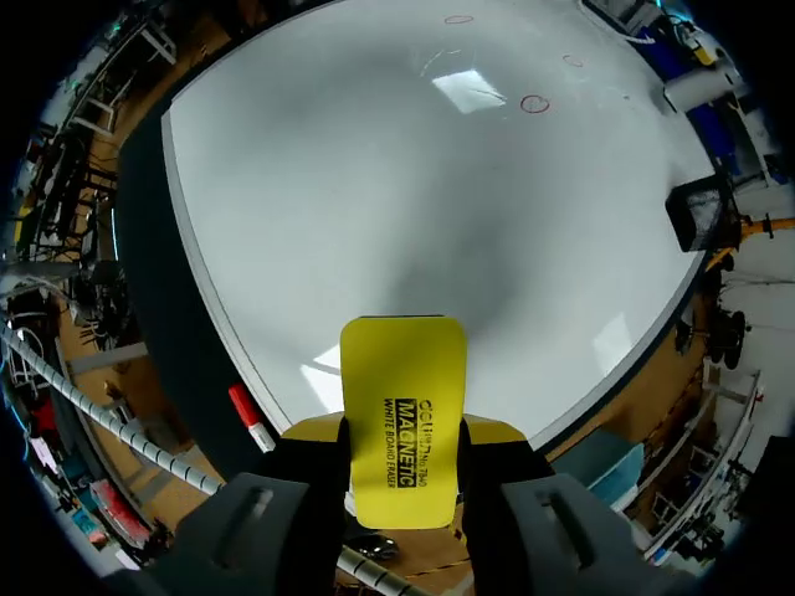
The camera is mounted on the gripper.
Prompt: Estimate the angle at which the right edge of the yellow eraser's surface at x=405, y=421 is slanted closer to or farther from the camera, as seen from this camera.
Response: 0 deg.

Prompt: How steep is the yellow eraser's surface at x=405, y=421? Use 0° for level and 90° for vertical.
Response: 6 deg.

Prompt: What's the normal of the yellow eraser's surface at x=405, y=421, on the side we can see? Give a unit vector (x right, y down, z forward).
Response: x=-0.03, y=-0.07, z=-1.00

